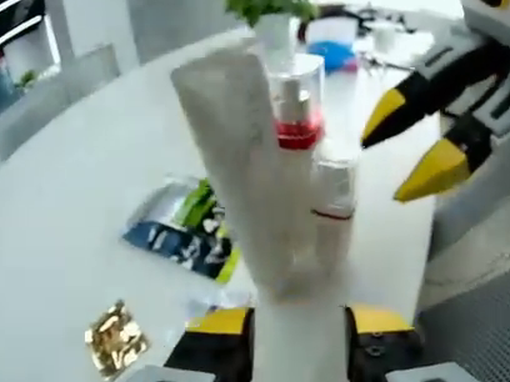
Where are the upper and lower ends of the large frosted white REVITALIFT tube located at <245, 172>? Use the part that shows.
<216, 50> and <279, 293>
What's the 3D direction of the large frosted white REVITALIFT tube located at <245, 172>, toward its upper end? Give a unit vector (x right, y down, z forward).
[-0.19, -0.75, -0.63]
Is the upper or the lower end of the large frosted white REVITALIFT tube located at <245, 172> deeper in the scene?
Lower.
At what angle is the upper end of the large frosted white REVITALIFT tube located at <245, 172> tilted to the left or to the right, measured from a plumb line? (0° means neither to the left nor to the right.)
Left by 2 deg.
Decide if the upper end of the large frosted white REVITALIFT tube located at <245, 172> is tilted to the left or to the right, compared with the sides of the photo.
Left.
